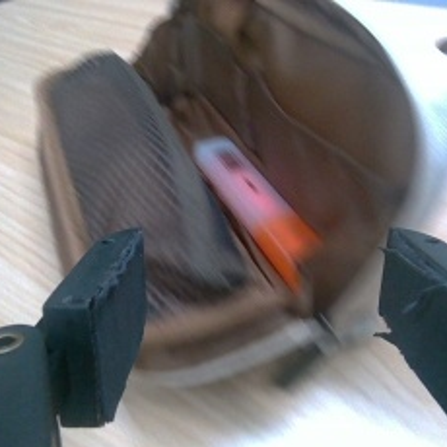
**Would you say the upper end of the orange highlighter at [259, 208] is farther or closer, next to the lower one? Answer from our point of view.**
Farther

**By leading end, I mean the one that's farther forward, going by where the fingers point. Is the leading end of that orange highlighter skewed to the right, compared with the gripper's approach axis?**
No

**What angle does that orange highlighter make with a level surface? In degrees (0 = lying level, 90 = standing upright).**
0°

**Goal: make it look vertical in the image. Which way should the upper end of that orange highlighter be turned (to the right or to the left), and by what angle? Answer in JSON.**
{"turn": "right", "degrees": 37}

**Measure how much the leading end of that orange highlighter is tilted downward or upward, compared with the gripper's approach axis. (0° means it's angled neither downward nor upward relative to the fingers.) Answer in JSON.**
{"direction": "up", "degrees": 25}

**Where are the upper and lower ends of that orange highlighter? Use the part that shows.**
[205, 136] and [313, 281]

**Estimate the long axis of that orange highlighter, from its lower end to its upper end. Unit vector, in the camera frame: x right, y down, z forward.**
x=-0.38, y=-0.61, z=0.69

